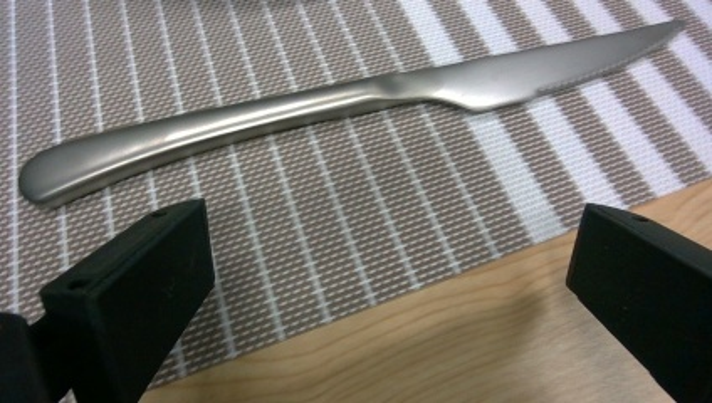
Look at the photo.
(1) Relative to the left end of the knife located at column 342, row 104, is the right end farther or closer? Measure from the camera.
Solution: farther
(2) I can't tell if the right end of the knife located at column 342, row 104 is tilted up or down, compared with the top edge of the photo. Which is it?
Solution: up
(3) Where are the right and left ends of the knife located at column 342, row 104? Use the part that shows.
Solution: column 681, row 40 and column 10, row 168
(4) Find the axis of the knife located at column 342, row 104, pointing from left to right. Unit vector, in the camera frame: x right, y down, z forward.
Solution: [0.96, -0.22, 0.14]
